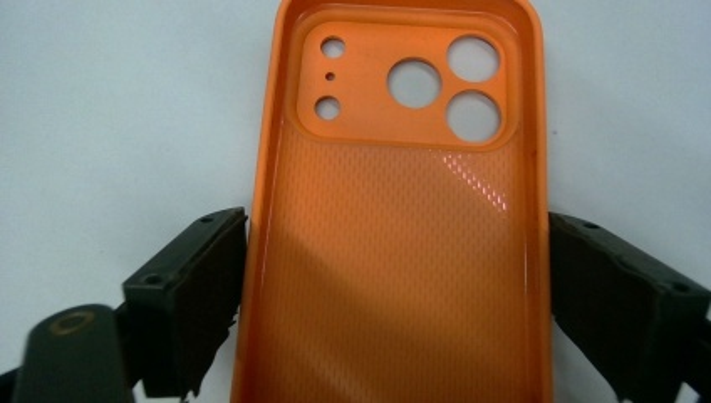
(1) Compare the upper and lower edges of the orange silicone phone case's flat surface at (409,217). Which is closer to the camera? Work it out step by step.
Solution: Normal (right, down, forward): (-0.02, -0.18, -0.98)
Result: lower
